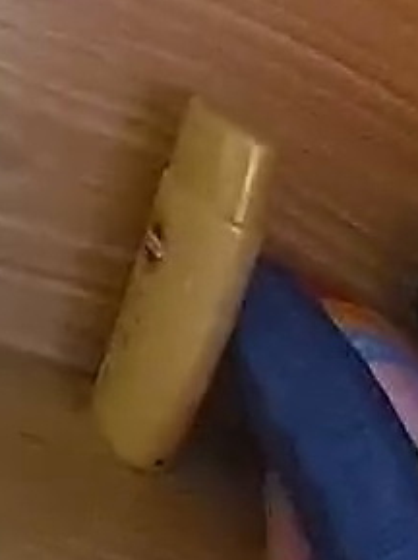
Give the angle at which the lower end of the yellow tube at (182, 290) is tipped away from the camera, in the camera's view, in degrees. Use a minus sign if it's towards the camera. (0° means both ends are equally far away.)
16

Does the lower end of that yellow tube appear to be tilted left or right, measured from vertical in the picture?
Left.

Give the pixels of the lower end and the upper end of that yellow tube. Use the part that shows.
(116, 461) and (236, 117)

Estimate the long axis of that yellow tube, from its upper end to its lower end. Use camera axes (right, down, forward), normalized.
(-0.39, 0.88, 0.26)

